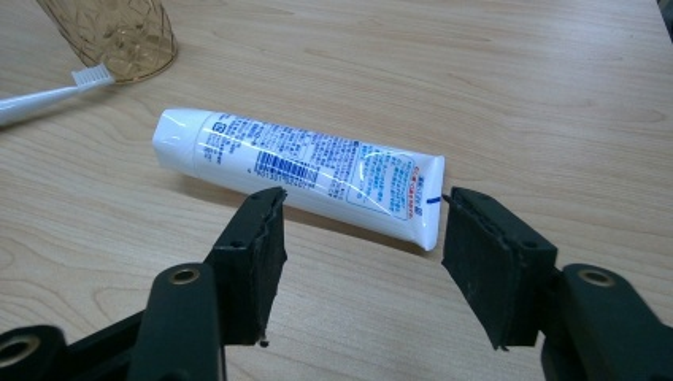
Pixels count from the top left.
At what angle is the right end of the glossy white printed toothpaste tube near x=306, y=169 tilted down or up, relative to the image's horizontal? 15° down
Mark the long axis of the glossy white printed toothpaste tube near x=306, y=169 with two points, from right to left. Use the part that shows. x=447, y=207 and x=154, y=129
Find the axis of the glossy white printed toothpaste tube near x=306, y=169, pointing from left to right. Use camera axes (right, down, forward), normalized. [0.97, 0.25, 0.01]
